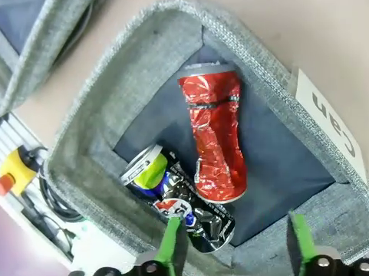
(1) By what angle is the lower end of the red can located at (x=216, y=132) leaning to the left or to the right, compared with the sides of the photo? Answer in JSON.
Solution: {"direction": "right", "degrees": 4}
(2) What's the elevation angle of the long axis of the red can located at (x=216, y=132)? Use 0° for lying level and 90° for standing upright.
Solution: 8°
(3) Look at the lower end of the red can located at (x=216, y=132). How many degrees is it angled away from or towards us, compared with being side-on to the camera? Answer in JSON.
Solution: {"direction": "away", "degrees": 15}
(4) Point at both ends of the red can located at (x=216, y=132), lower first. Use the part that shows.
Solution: (x=222, y=203) and (x=211, y=62)
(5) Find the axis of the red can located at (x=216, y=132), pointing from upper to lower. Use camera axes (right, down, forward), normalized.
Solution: [0.11, 0.96, 0.25]
